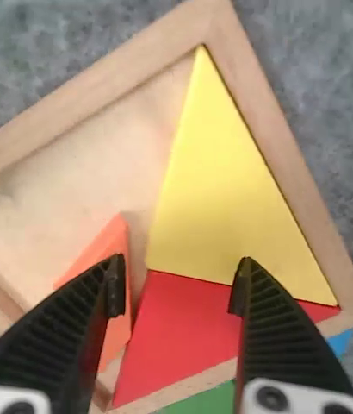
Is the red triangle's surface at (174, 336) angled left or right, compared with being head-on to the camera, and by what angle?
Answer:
1° right
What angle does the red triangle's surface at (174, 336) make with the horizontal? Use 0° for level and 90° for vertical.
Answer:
3°
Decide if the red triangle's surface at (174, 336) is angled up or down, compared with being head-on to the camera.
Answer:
down
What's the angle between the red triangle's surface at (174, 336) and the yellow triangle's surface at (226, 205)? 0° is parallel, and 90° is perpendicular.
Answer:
2°
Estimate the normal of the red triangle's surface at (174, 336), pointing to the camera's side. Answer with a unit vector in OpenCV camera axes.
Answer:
x=0.03, y=0.40, z=-0.92
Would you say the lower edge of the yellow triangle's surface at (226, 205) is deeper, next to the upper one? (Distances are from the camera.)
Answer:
yes
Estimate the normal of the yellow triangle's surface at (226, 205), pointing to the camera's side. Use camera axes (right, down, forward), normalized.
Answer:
x=0.06, y=0.42, z=-0.90
